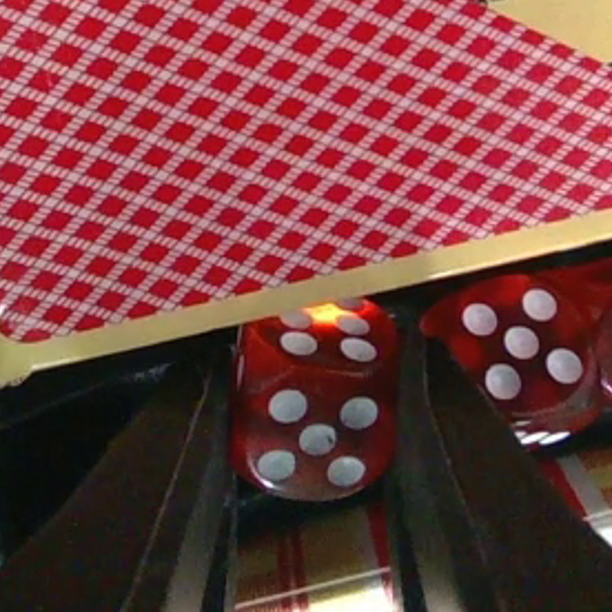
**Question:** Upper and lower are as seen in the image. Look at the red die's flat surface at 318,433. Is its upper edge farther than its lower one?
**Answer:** No

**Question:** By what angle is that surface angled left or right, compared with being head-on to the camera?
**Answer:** 7 degrees right

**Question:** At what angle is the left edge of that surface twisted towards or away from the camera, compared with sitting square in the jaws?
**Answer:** 6 degrees towards the camera

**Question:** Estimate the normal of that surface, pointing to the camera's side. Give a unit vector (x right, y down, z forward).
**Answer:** x=0.09, y=0.37, z=-0.92

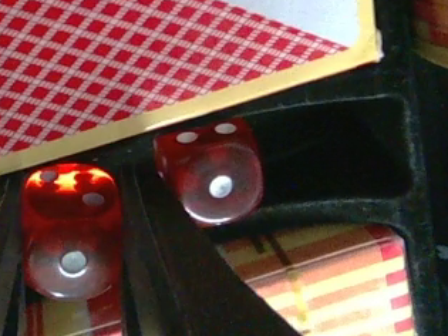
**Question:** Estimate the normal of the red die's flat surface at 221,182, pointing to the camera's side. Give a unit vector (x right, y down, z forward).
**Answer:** x=0.39, y=0.56, z=-0.73

